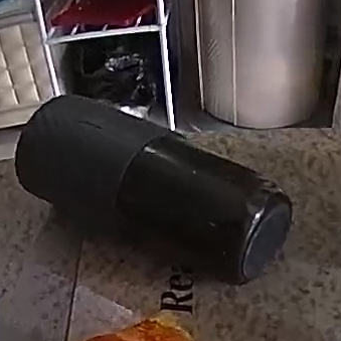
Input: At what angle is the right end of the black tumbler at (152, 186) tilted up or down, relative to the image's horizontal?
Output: 25 degrees down
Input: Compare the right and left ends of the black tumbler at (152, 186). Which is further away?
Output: the left end
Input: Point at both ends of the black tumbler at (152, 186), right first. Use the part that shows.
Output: (279, 250) and (23, 128)
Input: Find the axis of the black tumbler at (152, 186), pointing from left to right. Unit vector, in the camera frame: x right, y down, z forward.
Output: [0.79, 0.39, -0.46]
